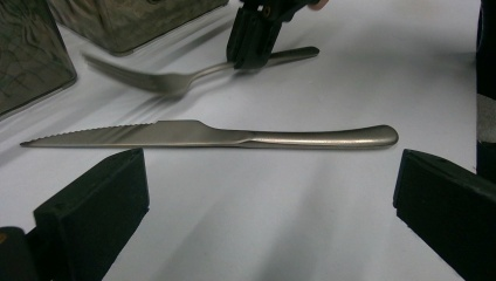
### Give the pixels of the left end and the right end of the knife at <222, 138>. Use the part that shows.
<21, 135> and <397, 140>

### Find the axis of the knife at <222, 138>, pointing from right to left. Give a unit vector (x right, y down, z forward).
[-0.99, -0.01, -0.14]

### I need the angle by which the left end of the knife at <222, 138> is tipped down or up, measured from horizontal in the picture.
up by 1°

